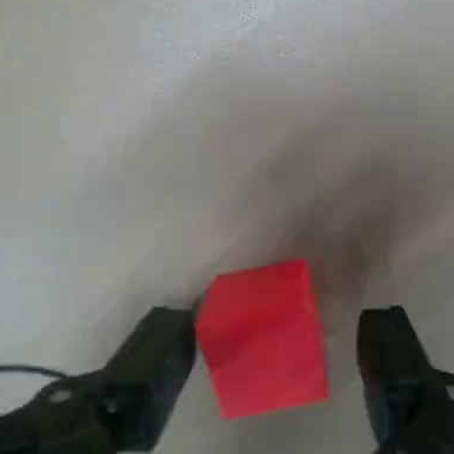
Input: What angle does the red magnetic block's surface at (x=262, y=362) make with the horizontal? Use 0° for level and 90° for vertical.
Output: 1°.
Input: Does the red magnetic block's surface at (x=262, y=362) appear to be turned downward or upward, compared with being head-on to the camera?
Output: Down.
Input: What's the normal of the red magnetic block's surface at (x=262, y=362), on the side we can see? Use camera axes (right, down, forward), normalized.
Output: (-0.18, 0.31, -0.94)
